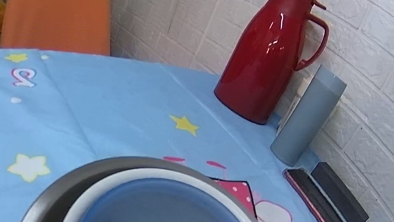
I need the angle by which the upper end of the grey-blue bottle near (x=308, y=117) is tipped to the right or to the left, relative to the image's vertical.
30° right
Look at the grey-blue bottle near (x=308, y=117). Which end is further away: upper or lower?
lower
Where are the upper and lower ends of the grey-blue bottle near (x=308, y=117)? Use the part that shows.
(x=332, y=72) and (x=281, y=160)
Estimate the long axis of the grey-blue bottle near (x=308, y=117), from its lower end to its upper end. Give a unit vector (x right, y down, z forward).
(0.41, -0.84, -0.36)
